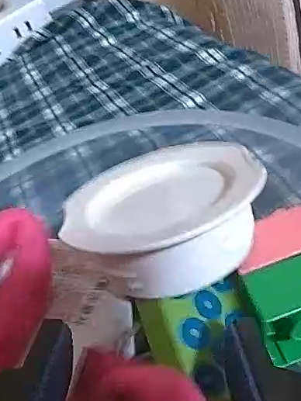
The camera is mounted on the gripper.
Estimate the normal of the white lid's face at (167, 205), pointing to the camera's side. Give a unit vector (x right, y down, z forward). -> [-0.27, -0.87, -0.40]
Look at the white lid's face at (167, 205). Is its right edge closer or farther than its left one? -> closer
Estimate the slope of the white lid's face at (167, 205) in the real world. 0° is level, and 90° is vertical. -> 16 degrees
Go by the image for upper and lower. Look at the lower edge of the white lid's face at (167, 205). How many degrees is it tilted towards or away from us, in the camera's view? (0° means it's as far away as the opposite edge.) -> towards us by 64 degrees
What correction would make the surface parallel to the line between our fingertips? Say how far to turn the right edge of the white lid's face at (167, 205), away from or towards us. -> turn it away from us by 16 degrees
